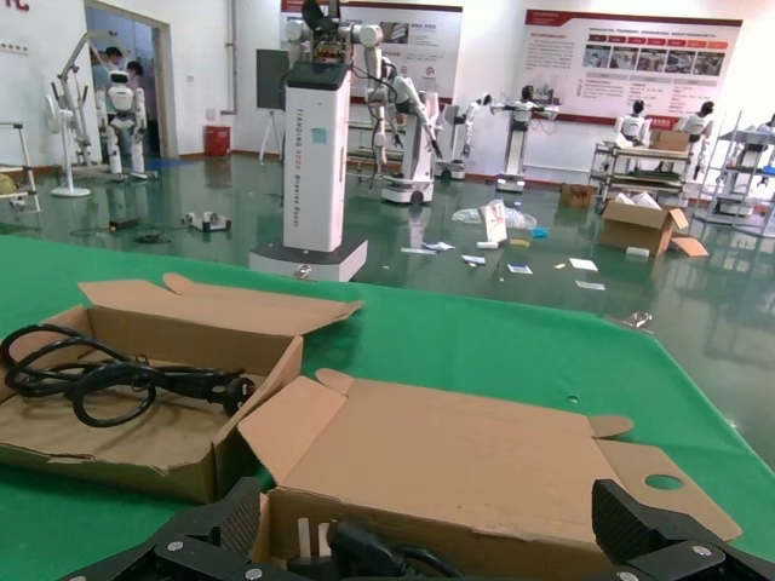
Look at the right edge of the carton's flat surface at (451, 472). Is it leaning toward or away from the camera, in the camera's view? away from the camera
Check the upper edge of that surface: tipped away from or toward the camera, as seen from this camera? away from the camera
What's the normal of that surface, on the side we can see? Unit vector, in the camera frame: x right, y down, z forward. [0.13, -0.98, -0.15]
